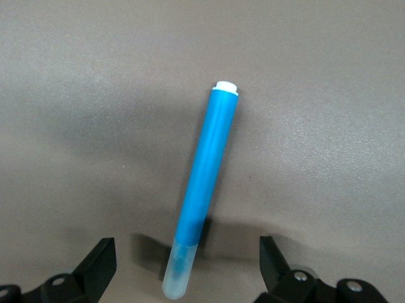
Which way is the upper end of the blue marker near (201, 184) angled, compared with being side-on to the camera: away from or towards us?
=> Towards
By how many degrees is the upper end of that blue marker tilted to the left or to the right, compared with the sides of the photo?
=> Right by 15°
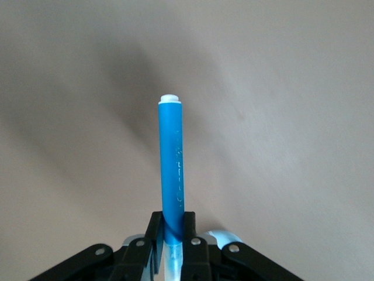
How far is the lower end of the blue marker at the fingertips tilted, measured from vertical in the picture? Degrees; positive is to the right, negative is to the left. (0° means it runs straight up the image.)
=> 1
